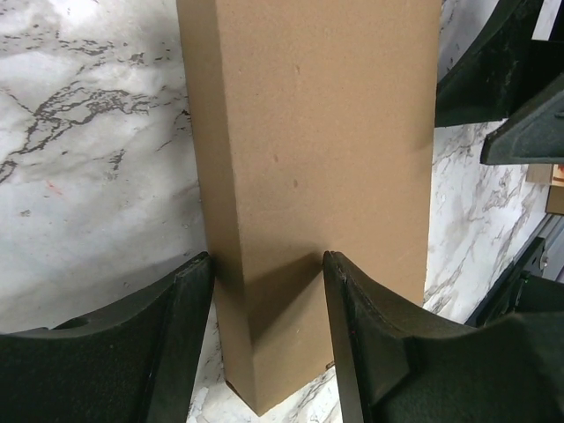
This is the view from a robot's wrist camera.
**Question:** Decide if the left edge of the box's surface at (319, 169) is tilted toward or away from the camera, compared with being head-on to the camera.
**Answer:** toward the camera

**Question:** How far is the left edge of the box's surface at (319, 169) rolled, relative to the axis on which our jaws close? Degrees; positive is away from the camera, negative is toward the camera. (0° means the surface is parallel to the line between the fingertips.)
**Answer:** -38

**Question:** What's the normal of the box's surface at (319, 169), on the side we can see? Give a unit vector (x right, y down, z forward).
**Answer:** x=0.62, y=0.18, z=-0.76

